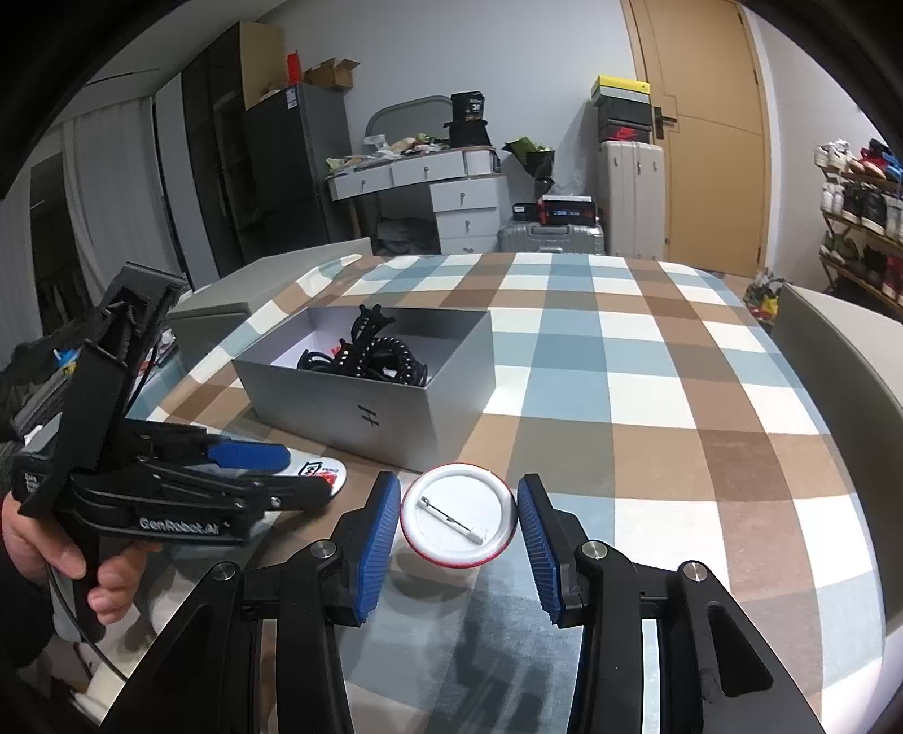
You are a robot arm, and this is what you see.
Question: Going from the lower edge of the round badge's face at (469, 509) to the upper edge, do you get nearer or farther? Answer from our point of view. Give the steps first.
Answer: Normal (right, down, forward): (-0.06, -0.71, -0.70)
Result: Farther

